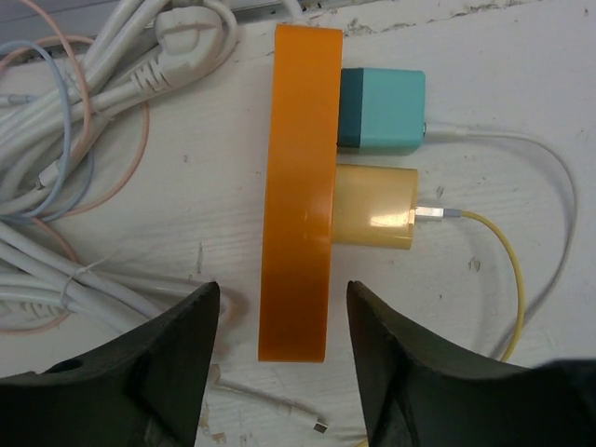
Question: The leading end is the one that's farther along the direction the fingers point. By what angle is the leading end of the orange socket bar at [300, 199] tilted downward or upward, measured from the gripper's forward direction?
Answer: 42° upward.

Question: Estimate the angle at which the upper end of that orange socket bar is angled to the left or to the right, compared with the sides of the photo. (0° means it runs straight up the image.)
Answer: 3° to the right.

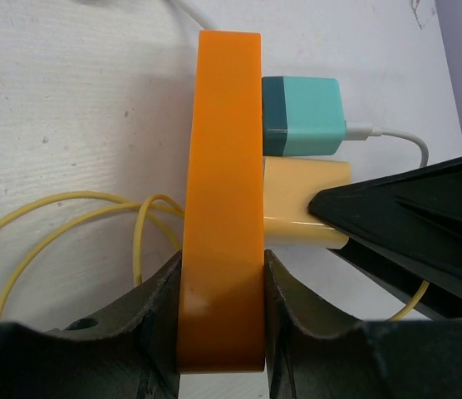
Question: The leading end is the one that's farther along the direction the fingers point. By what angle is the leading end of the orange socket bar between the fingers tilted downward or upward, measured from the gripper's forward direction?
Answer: 23° upward.

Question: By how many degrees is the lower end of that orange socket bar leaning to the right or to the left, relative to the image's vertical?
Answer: 1° to the left.

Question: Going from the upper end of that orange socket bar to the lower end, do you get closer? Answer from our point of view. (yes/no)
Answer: Yes.

